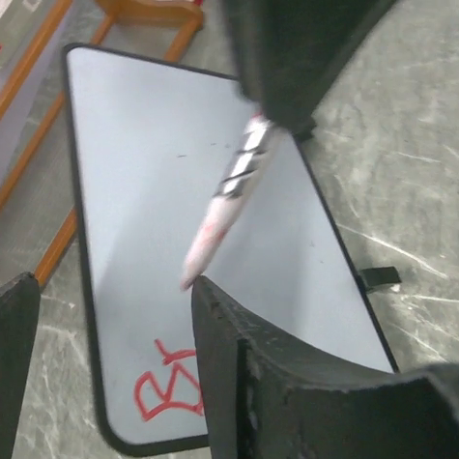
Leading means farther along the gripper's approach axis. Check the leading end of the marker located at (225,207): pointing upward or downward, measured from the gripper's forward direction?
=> up
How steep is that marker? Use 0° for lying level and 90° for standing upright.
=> 28°
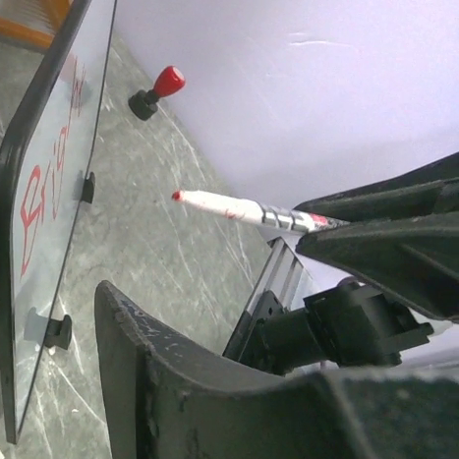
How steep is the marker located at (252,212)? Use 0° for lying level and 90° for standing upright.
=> 22°
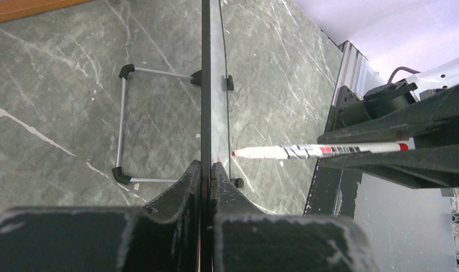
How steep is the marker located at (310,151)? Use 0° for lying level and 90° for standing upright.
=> 28°
